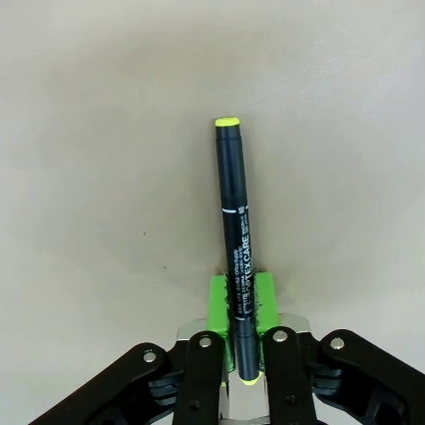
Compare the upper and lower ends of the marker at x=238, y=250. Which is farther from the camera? the lower end
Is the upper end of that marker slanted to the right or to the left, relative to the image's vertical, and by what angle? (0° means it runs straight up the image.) to the left by 5 degrees
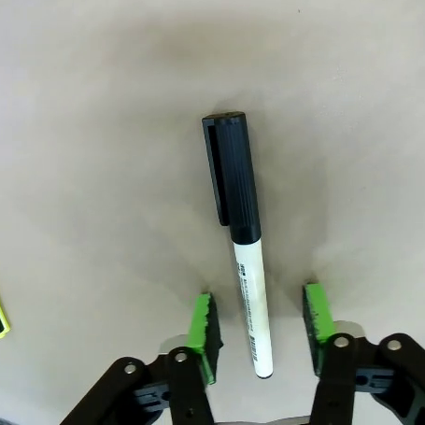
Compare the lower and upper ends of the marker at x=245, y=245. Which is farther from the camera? the lower end
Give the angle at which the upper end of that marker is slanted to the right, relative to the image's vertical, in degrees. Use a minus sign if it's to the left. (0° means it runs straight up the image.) -10
